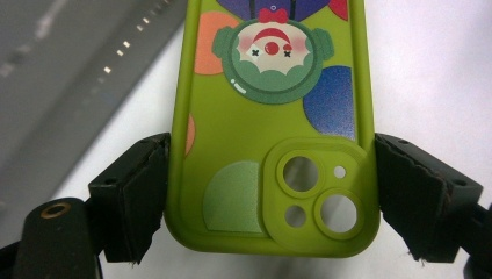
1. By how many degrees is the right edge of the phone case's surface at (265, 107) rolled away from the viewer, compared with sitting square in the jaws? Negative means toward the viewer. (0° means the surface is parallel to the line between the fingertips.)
-2
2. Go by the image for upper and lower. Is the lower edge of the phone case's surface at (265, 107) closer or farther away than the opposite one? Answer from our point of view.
Closer
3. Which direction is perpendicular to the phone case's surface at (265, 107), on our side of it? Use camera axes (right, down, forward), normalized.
x=-0.04, y=-0.23, z=-0.97
